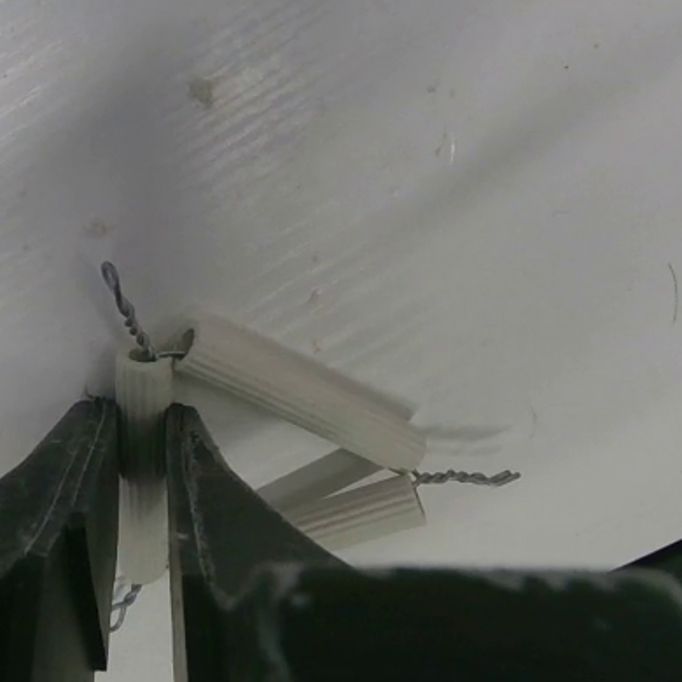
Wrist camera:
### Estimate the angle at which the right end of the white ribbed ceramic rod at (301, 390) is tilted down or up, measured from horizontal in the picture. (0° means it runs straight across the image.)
down by 26°

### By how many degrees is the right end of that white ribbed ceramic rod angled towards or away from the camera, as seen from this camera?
away by 31°

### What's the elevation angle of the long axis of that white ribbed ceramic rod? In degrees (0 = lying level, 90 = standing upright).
1°

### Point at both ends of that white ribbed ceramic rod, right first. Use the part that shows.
(425, 450) and (183, 333)

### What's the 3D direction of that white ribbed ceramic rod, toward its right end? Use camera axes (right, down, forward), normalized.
(0.75, 0.40, 0.52)

